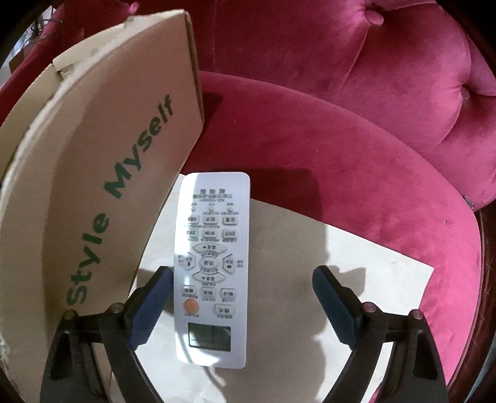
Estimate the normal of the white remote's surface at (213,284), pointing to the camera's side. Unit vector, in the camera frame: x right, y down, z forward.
x=-0.02, y=-0.28, z=-0.96

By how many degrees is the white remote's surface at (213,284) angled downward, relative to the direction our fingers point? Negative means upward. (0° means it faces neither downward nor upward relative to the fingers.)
-28

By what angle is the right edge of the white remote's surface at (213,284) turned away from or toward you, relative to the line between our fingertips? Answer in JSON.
{"direction": "toward", "degrees": 2}

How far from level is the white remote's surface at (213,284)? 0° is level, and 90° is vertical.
6°

